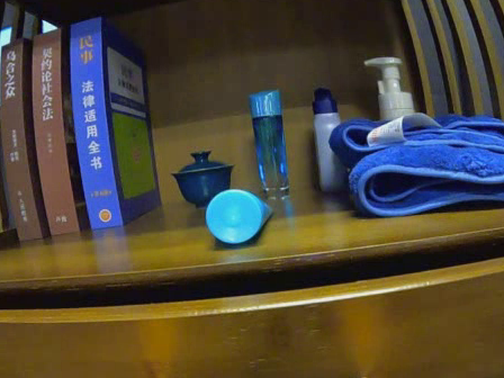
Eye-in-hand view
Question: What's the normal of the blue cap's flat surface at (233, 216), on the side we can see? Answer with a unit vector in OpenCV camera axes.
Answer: x=0.11, y=-0.12, z=-0.99

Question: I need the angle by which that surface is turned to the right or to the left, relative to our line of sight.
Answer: 3 deg right

